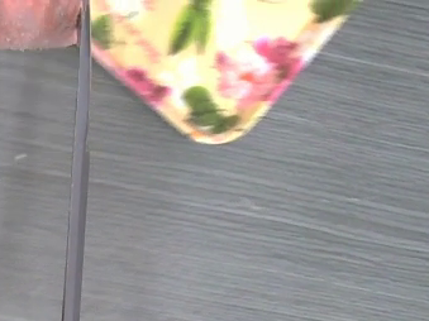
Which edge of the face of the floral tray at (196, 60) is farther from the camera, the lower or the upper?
upper
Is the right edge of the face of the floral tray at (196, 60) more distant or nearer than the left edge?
more distant
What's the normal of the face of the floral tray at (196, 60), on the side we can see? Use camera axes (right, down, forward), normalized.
x=0.36, y=-0.07, z=-0.93
